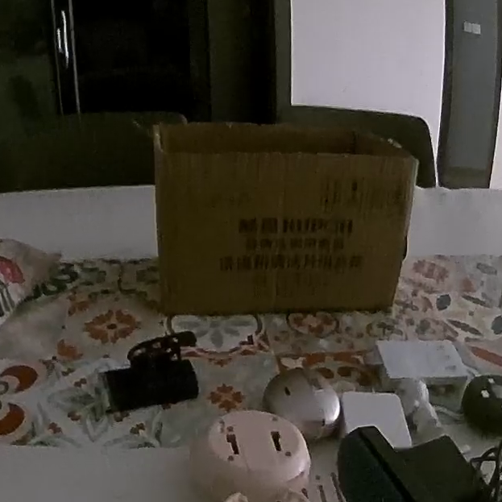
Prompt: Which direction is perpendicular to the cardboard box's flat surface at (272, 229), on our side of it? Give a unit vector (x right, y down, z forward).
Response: x=0.13, y=0.43, z=-0.89

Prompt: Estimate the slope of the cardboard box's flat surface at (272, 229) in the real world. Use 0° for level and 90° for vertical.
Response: 89 degrees.

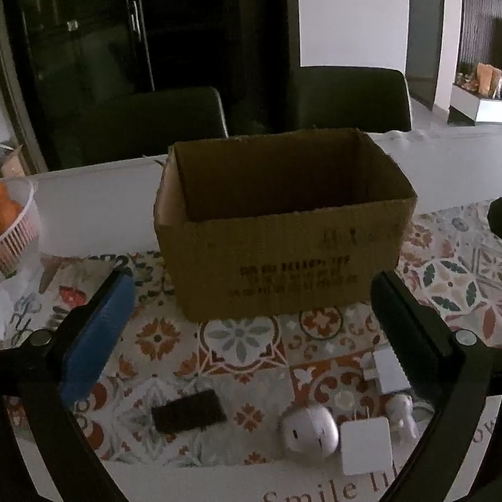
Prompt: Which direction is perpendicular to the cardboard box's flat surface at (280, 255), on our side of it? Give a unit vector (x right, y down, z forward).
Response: x=0.08, y=0.74, z=-0.67

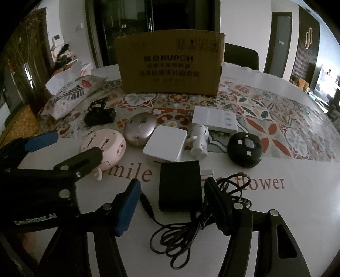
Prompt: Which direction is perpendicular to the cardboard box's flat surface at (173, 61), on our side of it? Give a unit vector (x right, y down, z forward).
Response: x=-0.19, y=0.74, z=-0.65

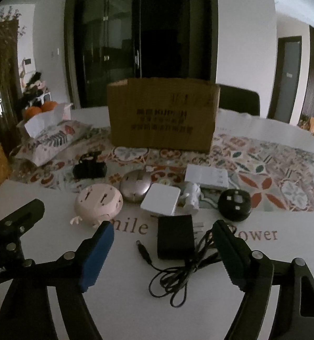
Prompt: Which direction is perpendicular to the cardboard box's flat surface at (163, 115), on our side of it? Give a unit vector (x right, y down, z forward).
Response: x=-0.19, y=0.61, z=-0.77

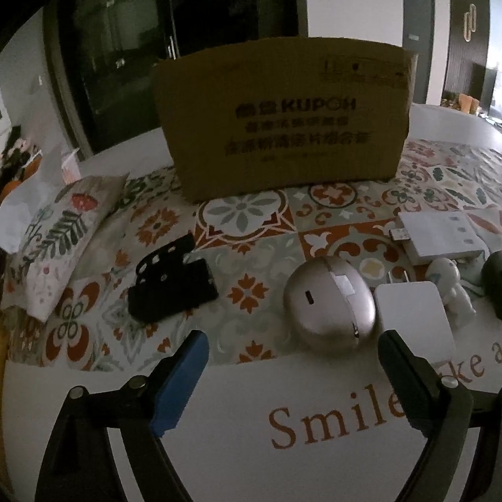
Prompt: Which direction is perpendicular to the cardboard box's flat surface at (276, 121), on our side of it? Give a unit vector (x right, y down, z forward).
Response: x=0.05, y=0.76, z=-0.65

